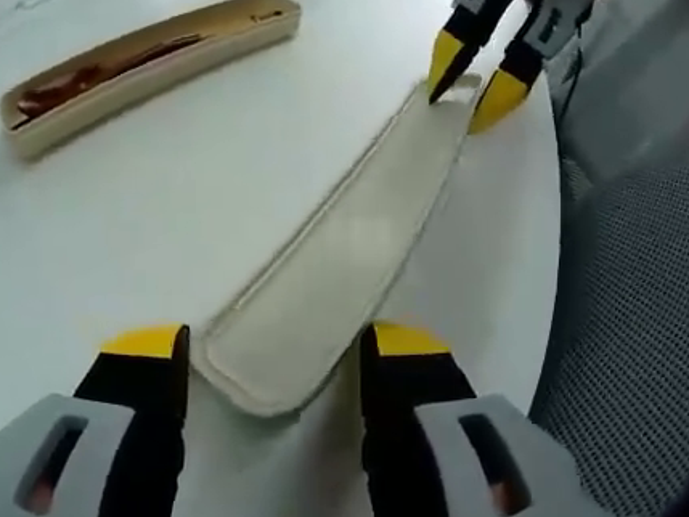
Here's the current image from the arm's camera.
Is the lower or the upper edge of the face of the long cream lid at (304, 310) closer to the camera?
the lower edge

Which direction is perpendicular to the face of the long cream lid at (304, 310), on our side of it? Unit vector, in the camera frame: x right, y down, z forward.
(0.18, -0.46, -0.87)

